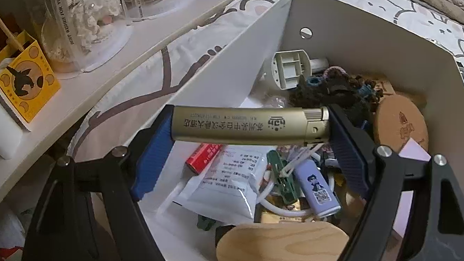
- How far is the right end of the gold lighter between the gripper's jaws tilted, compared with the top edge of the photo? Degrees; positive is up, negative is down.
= -2
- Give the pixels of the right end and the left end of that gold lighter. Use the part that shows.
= <329, 126> and <171, 121>
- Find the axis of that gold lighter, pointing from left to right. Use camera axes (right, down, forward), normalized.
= [0.99, 0.04, -0.13]
